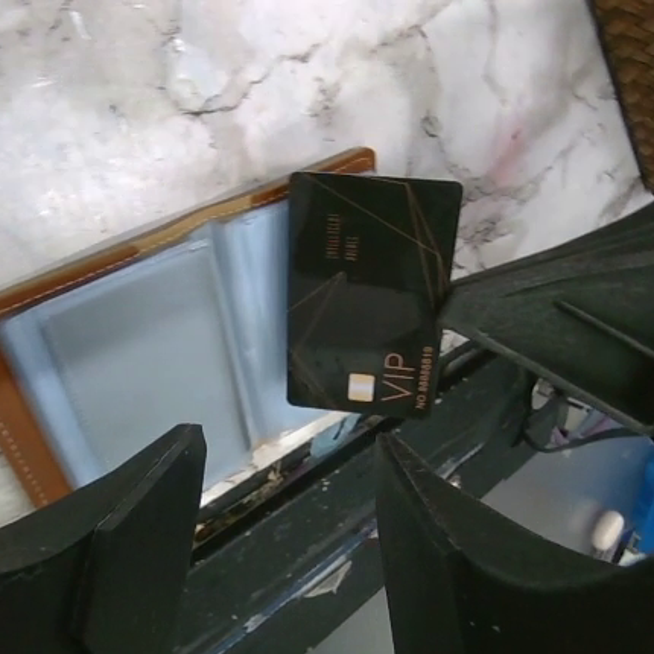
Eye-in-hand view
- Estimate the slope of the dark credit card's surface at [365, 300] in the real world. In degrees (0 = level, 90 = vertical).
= 54 degrees
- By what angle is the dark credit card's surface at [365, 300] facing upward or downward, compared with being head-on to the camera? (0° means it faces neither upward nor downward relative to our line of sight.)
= downward by 21 degrees
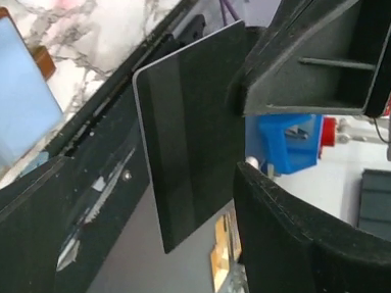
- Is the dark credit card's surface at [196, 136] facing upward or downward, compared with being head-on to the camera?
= downward
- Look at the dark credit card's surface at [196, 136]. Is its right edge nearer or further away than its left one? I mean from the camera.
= further away
